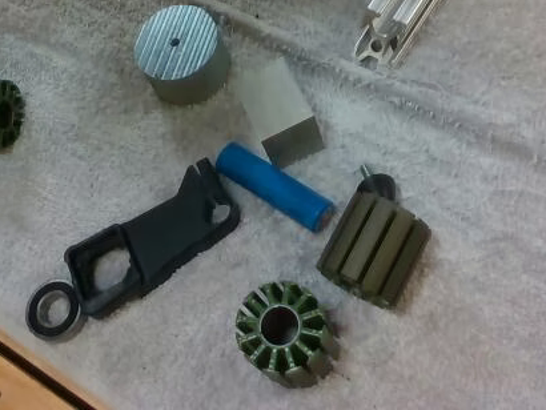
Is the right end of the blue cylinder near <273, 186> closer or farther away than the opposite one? Closer.
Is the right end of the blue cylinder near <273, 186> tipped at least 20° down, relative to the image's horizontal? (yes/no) Yes.
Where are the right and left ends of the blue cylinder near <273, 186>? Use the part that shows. <327, 221> and <220, 152>
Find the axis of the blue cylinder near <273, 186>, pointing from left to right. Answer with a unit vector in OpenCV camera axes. [0.78, 0.50, -0.38]
